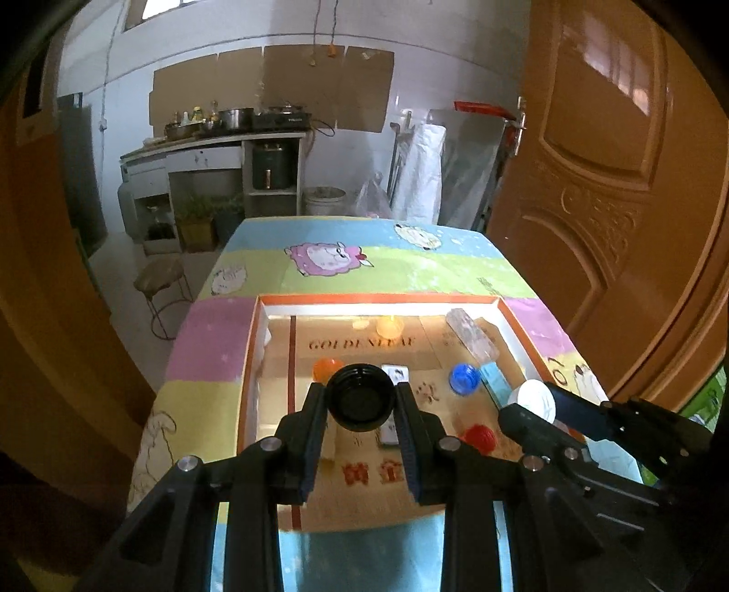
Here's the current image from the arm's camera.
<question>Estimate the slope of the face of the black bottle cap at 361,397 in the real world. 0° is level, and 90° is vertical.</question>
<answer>38°</answer>
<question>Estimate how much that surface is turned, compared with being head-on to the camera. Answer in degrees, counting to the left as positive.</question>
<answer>3</answer>
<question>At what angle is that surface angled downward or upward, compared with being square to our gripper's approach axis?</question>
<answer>27° upward</answer>
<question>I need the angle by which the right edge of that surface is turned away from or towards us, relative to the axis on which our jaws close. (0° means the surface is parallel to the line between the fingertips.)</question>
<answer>4° towards us</answer>
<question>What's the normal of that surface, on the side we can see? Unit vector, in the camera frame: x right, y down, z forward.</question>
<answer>(-0.05, -0.27, -0.96)</answer>
